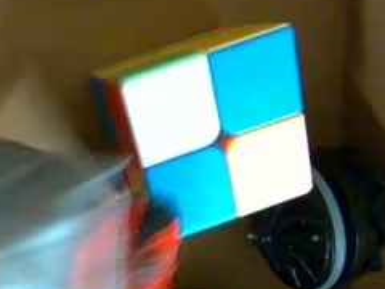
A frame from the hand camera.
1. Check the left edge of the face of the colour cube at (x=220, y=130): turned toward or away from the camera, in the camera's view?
Toward the camera.
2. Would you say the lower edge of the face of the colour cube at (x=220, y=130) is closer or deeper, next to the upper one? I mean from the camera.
Deeper.
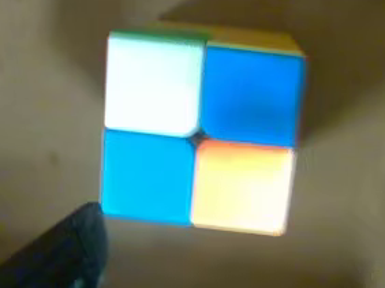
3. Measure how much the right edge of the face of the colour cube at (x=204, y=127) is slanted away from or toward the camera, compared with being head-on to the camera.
Toward the camera by 6°.
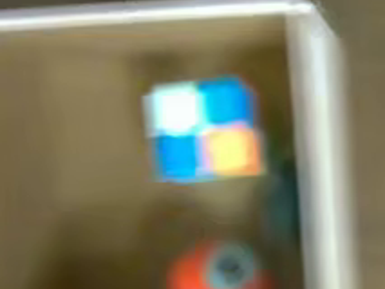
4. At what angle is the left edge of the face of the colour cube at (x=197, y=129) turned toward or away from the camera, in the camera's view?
Away from the camera by 19°.
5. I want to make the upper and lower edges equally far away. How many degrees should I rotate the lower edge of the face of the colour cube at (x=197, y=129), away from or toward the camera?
Turn it away from the camera by 2°.
